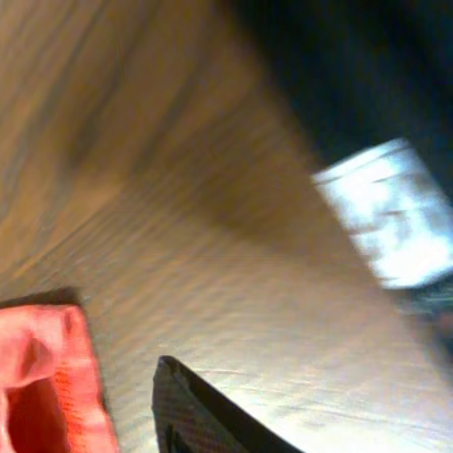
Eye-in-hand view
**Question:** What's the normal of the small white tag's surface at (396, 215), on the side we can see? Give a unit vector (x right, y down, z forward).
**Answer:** (-0.11, 0.05, -0.99)

